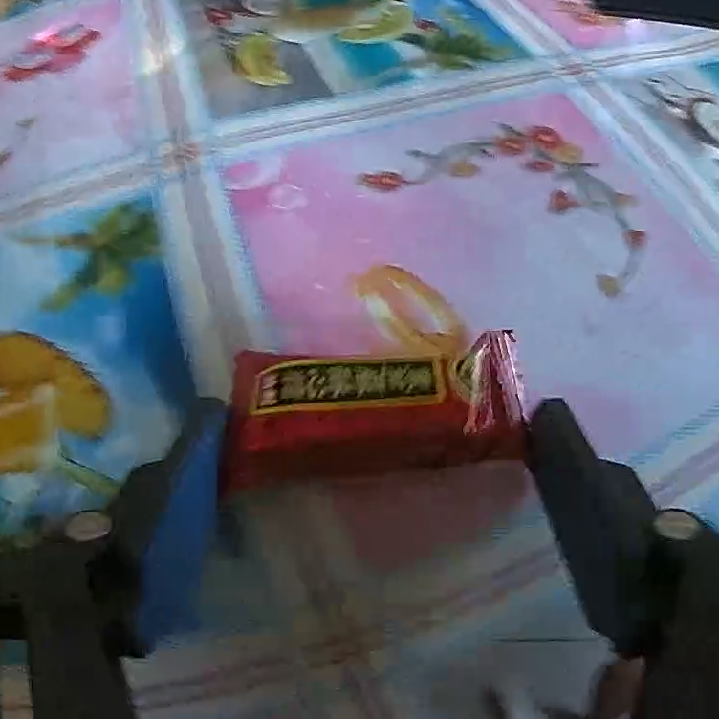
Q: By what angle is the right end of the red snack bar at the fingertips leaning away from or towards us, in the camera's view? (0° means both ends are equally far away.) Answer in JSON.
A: {"direction": "away", "degrees": 4}
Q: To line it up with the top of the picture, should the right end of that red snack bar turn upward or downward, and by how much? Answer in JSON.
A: {"turn": "down", "degrees": 4}
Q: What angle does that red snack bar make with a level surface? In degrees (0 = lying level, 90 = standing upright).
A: 2°
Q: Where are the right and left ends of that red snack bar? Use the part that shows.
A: [524, 403] and [216, 424]
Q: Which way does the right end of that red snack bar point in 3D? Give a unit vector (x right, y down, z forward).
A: x=1.00, y=-0.06, z=0.06
